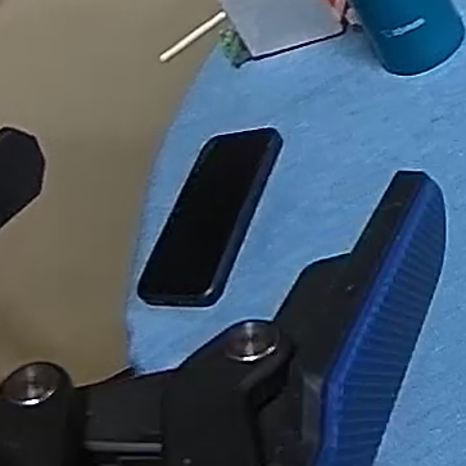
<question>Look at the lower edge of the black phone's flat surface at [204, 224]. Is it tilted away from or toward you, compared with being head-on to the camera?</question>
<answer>toward me</answer>
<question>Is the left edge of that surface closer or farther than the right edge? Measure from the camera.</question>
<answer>farther</answer>
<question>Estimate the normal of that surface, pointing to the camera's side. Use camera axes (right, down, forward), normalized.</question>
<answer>x=-0.56, y=-0.60, z=-0.58</answer>
